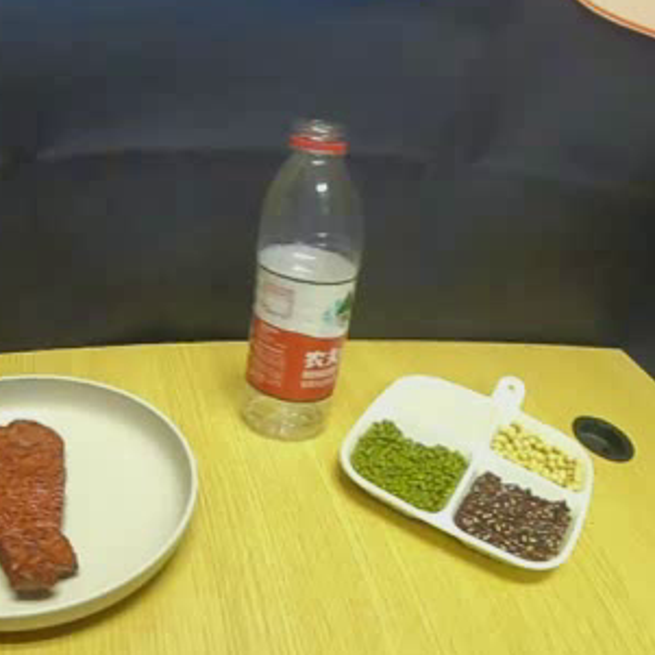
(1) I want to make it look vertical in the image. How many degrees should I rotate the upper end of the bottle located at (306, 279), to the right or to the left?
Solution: Turn it to the left by 8 degrees
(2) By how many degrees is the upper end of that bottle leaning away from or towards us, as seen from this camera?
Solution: Towards us by 14 degrees
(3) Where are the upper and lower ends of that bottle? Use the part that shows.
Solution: (322, 120) and (276, 438)
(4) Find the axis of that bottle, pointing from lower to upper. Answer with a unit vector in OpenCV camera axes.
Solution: (0.19, -0.94, -0.29)
